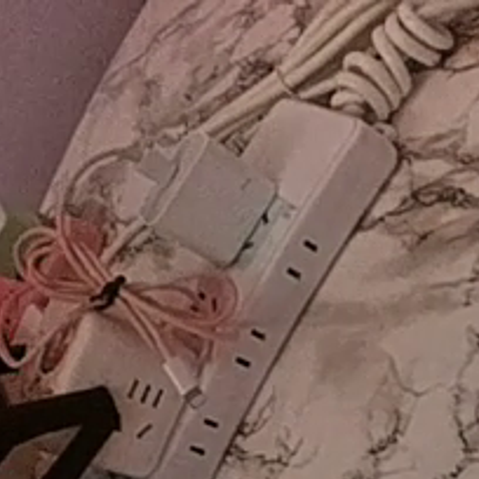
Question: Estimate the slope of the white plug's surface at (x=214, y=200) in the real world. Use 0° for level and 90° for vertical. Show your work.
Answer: Normal (right, down, forward): x=0.38, y=0.23, z=-0.89
Up: x=-0.74, y=-0.44, z=-0.50
Result: 87°

